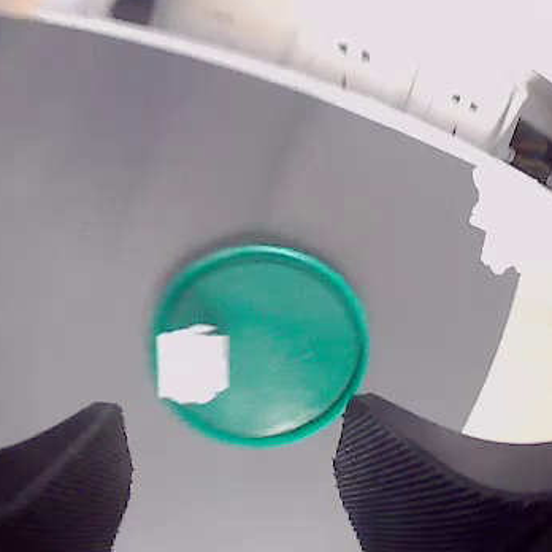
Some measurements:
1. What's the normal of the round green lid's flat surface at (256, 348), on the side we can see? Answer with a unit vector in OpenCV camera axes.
(0.05, -0.02, -1.00)
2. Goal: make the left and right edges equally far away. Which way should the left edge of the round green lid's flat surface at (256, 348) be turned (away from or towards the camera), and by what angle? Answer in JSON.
{"turn": "away", "degrees": 1}
